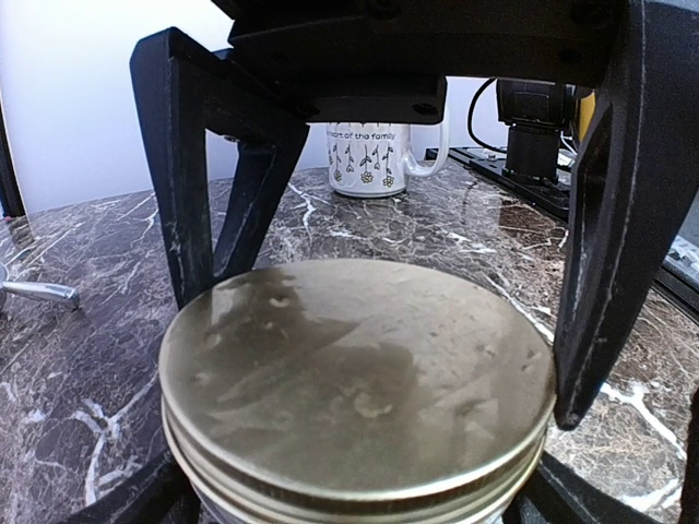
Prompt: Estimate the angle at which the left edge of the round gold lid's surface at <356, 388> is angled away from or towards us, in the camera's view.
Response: Towards by 2°.

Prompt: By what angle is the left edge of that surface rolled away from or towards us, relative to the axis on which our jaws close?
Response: Towards by 2°.

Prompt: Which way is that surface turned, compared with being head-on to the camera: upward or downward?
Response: Up.

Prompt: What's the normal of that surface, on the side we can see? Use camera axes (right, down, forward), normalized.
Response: [0.01, -0.89, -0.46]

